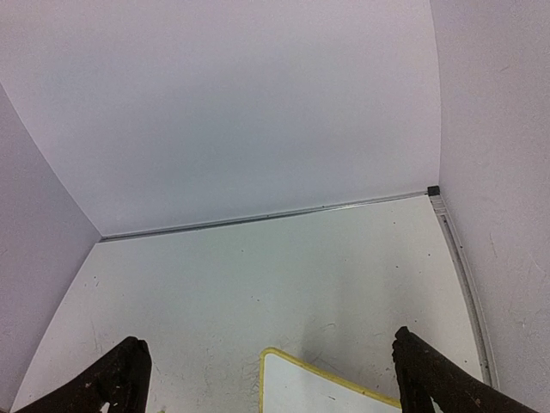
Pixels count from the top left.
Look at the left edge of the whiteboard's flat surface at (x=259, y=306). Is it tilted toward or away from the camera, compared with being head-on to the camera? Away from the camera
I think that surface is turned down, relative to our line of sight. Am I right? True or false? False
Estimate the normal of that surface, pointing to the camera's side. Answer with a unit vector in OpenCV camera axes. [-0.29, -0.74, -0.61]
